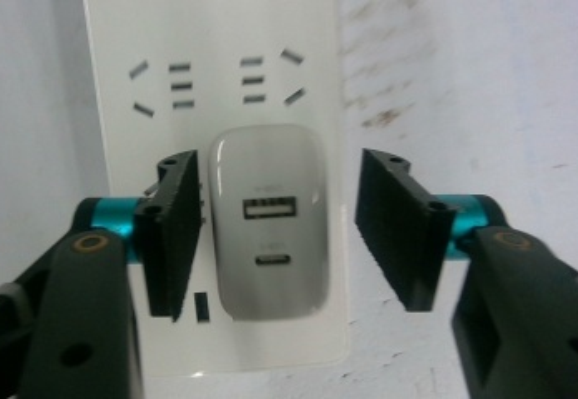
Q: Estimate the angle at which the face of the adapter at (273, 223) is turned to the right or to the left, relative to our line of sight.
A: 4 degrees right.
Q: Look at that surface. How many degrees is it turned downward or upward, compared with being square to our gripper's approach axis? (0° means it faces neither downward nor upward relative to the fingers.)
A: 11 degrees up.
